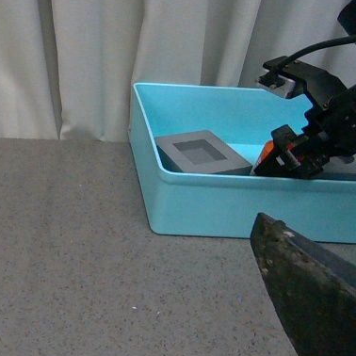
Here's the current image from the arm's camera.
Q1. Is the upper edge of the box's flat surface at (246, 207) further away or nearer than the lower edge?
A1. nearer

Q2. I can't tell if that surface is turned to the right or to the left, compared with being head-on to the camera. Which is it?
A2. to the right

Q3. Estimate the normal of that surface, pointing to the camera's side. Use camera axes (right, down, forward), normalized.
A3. (0.18, 0.69, -0.70)

